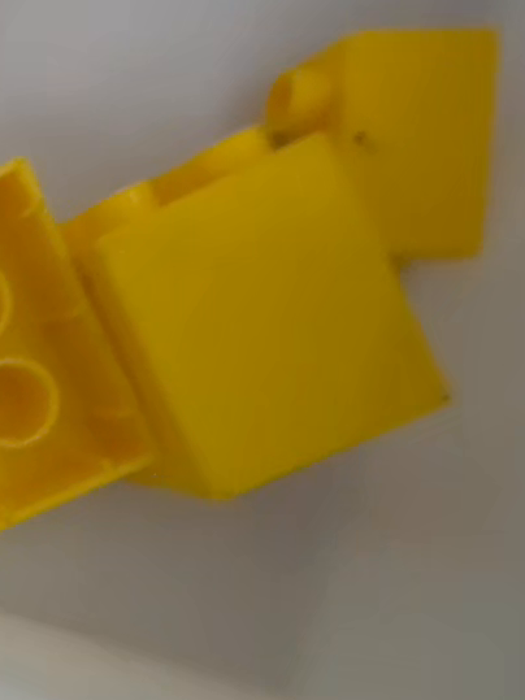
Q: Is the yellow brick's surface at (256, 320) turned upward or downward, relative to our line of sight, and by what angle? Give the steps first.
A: Normal (right, down, forward): (0.47, -0.03, -0.88)
Result: 4° up
